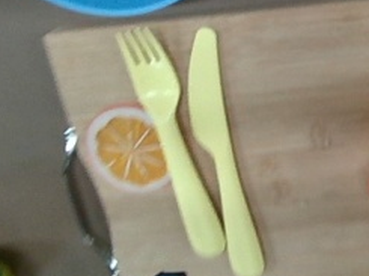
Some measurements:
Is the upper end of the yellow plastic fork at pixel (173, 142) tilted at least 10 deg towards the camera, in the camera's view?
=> yes
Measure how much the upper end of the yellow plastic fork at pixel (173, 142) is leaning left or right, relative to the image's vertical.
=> left by 18 deg
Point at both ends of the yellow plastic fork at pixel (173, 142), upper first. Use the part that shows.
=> (136, 27) and (211, 257)
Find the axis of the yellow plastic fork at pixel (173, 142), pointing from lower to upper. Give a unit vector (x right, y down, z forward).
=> (-0.28, -0.89, -0.36)
